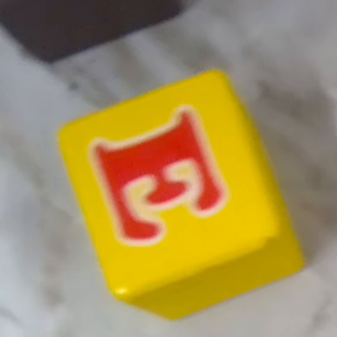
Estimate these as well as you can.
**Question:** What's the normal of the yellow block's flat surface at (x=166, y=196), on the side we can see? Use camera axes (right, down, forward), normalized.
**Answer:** (-0.37, -0.36, -0.86)

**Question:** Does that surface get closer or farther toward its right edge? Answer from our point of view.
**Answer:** Closer

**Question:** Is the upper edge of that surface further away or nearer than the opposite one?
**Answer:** Further away

